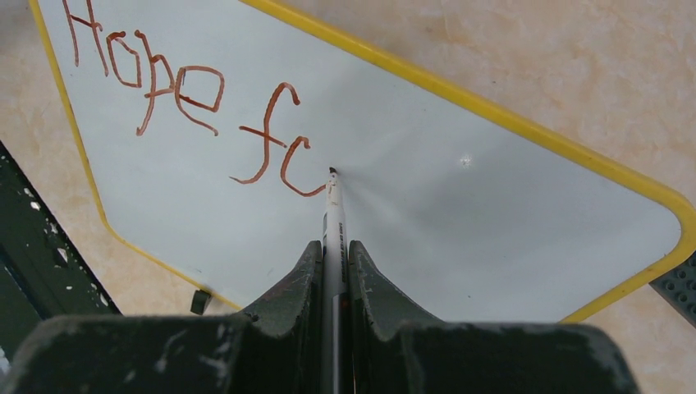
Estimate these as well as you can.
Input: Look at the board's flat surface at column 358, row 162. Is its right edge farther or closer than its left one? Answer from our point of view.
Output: Closer.
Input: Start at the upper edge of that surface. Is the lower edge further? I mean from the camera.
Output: Yes.
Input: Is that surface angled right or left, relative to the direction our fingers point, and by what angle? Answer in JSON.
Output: {"direction": "left", "degrees": 20}
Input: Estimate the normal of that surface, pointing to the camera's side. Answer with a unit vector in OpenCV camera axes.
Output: x=-0.33, y=0.61, z=-0.72
